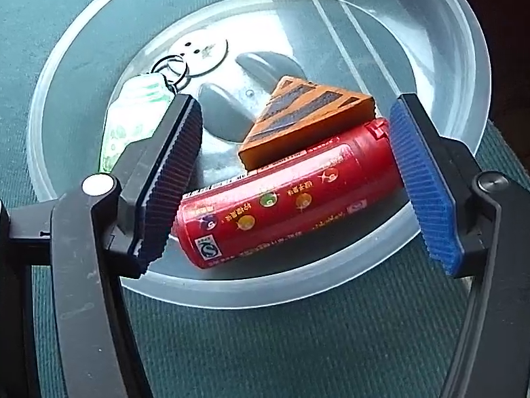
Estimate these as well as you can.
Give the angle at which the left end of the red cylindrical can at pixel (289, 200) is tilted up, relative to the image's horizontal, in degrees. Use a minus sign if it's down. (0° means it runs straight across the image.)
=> -23
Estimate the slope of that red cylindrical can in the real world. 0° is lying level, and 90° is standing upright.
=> 1 degree
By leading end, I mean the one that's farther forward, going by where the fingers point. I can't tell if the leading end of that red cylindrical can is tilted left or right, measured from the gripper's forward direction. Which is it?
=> right
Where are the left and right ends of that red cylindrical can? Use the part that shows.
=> (175, 243) and (400, 146)
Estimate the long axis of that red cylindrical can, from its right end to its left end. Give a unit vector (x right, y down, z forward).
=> (-0.92, 0.40, 0.03)
